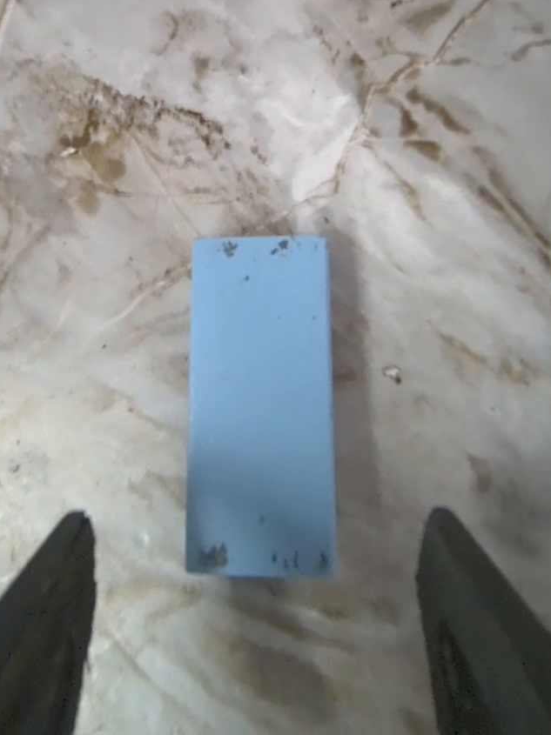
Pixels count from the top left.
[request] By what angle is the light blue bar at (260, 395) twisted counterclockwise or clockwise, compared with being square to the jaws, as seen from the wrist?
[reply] 1 degree clockwise.
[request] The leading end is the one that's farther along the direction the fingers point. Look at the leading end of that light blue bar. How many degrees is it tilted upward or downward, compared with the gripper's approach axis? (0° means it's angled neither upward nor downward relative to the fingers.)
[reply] 49 degrees upward.
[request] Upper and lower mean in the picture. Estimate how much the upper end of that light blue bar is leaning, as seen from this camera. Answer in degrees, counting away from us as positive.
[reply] -3
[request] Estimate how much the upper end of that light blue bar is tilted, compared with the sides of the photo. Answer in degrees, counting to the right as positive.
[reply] 0
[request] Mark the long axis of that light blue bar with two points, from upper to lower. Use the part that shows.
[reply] (261, 237) and (258, 578)
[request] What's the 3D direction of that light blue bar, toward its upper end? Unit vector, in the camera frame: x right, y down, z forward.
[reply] (0.01, -1.00, 0.00)
